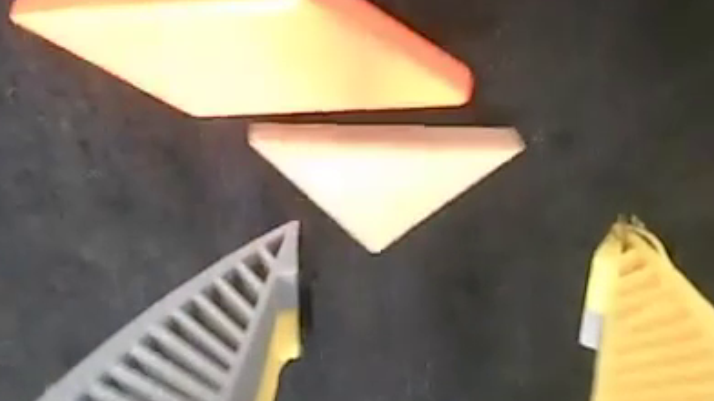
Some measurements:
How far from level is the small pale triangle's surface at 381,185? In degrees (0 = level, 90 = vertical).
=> 6°
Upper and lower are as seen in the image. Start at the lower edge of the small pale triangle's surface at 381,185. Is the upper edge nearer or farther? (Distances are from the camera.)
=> Nearer
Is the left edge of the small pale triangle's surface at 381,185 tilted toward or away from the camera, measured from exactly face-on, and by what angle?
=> 3° toward
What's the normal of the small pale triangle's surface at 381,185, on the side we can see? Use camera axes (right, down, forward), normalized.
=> [0.02, 0.61, -0.79]
